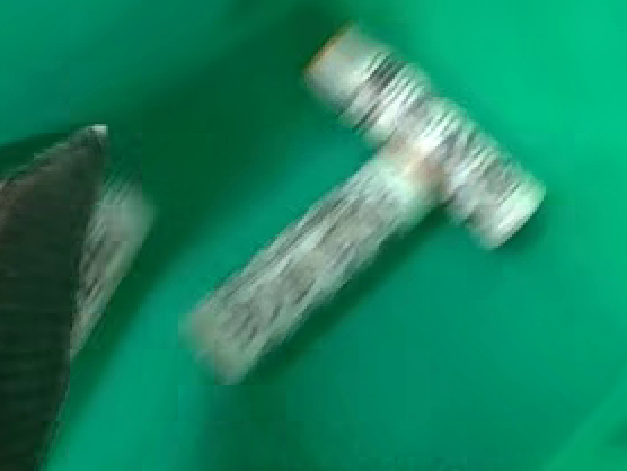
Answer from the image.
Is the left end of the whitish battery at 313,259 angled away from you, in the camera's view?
nope
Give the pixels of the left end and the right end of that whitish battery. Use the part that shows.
201,355 and 422,165
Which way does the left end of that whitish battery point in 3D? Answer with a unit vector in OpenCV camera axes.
(-0.75, 0.63, -0.21)
